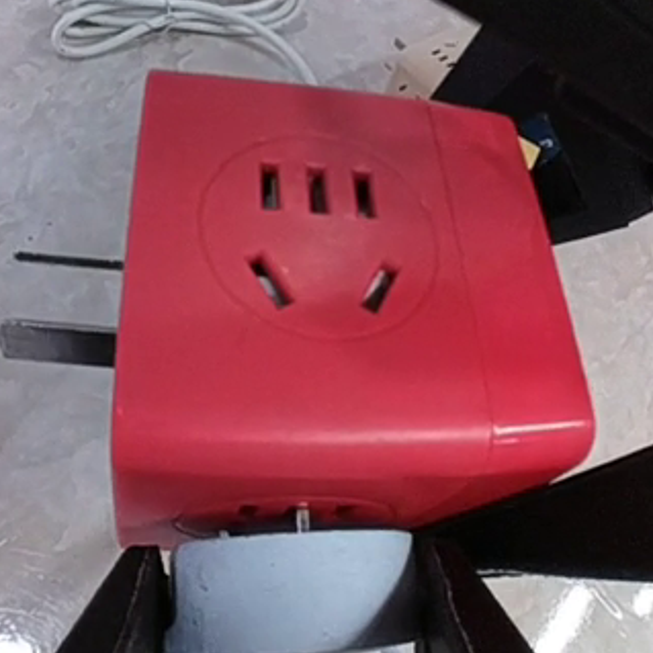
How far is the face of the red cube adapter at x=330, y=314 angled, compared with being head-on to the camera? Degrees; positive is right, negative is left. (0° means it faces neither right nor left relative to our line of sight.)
14
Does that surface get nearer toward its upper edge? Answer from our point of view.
no
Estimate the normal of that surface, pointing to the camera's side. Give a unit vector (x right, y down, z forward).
(0.21, -0.47, -0.86)
